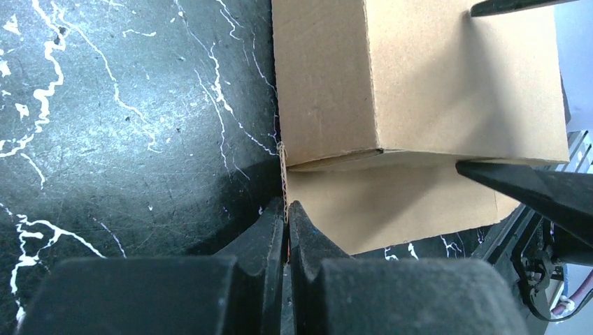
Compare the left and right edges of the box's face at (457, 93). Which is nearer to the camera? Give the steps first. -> Normal (right, down, forward): [0.56, -0.09, -0.82]
Result: the left edge
